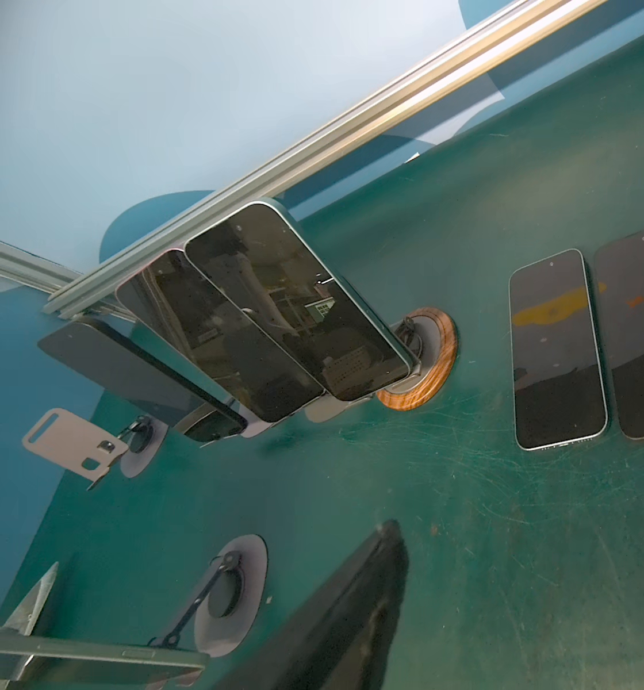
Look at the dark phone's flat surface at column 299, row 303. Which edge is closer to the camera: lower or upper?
upper

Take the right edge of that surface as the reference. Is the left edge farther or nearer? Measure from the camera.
farther

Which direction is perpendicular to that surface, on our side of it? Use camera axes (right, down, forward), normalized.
x=-0.35, y=0.60, z=-0.72

